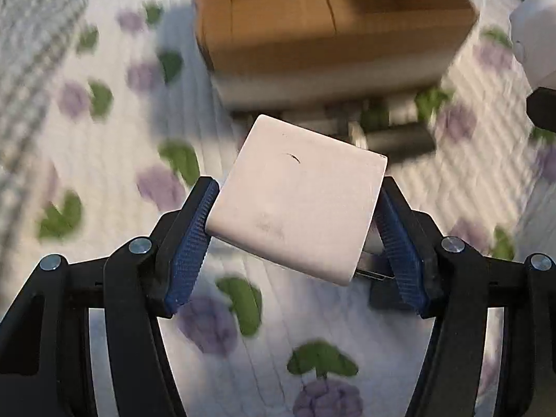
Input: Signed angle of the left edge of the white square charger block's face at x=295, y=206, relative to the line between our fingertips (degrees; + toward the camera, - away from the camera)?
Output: 0
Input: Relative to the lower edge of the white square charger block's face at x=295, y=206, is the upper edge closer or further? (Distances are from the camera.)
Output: further
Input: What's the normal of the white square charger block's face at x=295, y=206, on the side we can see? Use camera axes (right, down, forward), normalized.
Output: x=-0.03, y=-0.24, z=-0.97
